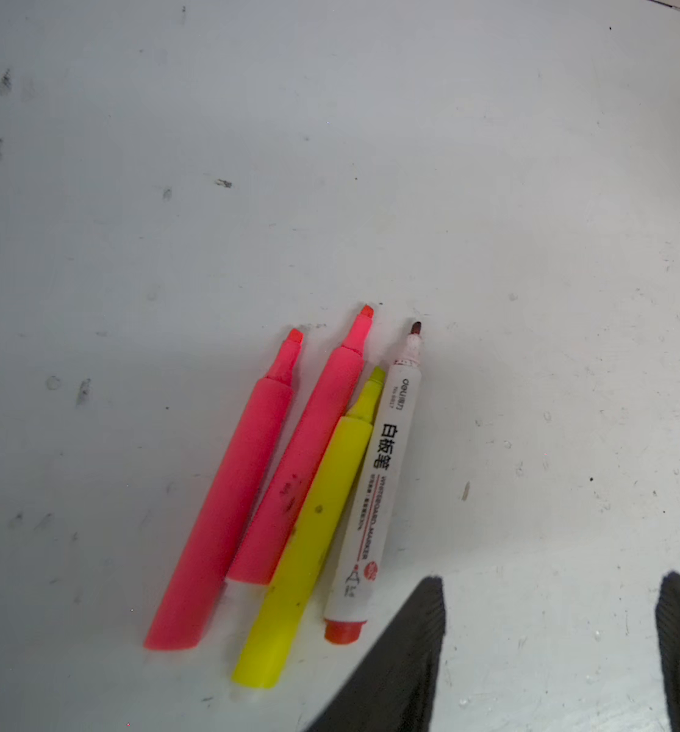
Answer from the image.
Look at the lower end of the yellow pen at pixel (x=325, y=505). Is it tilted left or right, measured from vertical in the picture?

left

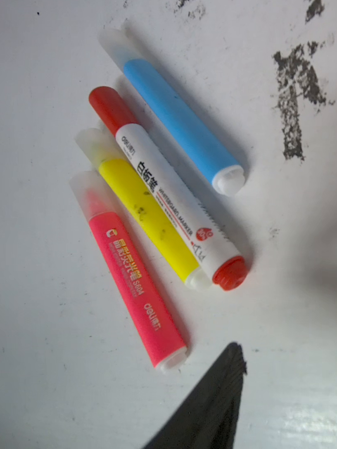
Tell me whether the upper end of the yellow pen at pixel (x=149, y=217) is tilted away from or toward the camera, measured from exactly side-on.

away

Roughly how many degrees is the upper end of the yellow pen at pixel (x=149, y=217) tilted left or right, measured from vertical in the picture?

left by 36°

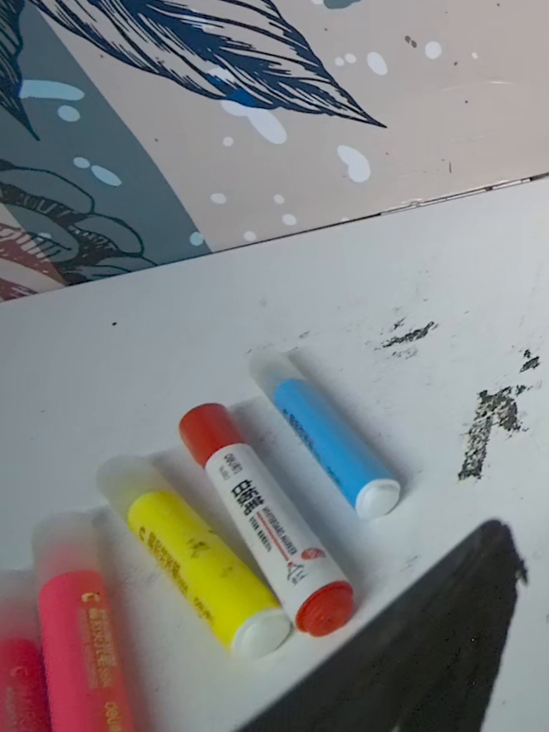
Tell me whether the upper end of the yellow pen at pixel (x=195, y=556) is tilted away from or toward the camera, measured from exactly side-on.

away

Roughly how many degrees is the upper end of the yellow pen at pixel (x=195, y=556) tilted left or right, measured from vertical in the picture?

left by 39°

